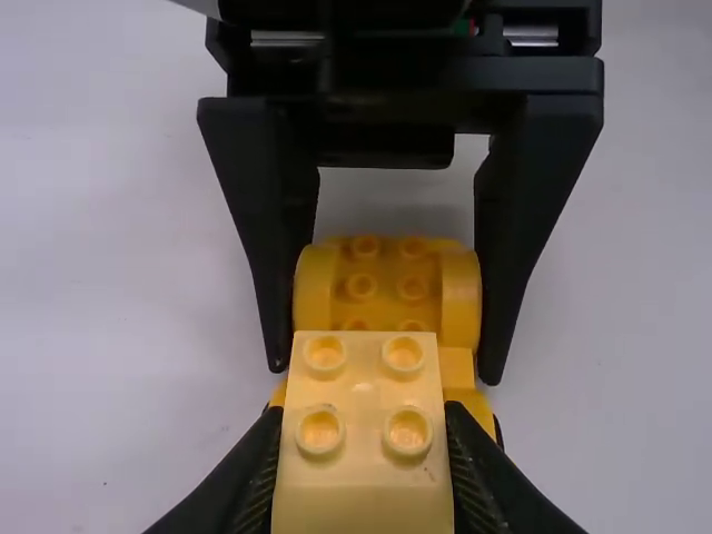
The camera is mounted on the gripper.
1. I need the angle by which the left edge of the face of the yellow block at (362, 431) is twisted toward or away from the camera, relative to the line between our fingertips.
Away by 1°.
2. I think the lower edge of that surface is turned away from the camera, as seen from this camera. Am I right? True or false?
False.
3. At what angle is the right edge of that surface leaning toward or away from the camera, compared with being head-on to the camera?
Toward by 2°.
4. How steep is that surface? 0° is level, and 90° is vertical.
5°.
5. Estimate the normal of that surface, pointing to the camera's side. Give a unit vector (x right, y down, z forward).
[-0.04, -0.67, -0.74]
